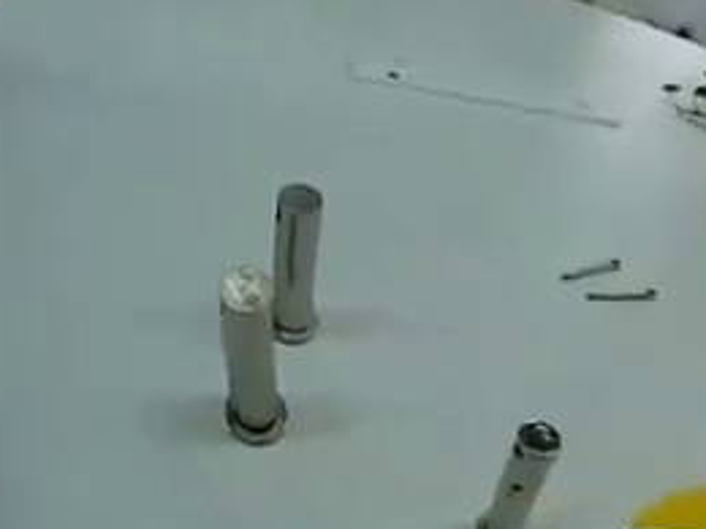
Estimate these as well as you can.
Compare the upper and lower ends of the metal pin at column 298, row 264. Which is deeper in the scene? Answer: Lower
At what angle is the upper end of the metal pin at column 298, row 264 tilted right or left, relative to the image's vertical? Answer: Right by 1°
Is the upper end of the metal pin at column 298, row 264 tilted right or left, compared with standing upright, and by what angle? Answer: Left by 2°
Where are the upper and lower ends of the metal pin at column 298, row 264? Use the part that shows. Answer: column 302, row 185 and column 299, row 343
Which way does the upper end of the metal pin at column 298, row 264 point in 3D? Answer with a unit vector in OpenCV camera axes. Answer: [0.09, -0.77, -0.63]
